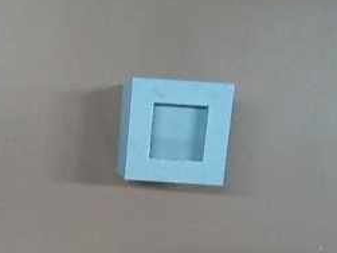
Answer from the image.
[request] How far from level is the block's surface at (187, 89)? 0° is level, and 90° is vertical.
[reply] 1°
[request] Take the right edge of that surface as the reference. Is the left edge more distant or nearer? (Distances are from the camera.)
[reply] nearer
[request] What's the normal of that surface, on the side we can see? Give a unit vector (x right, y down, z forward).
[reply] x=0.20, y=0.02, z=-0.98
